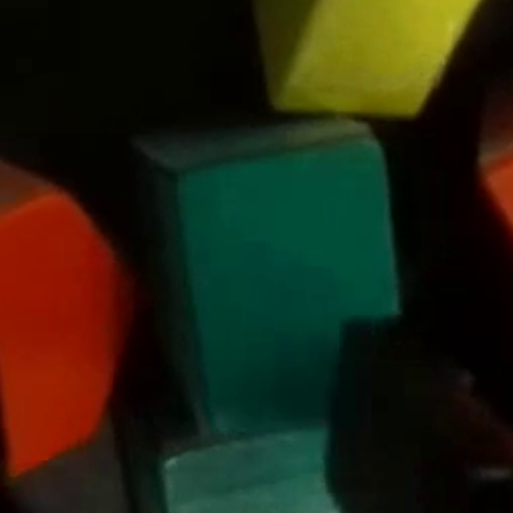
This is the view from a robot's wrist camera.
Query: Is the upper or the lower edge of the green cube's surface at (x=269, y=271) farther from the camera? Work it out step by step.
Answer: Normal (right, down, forward): x=0.28, y=0.19, z=-0.94
Result: Lower
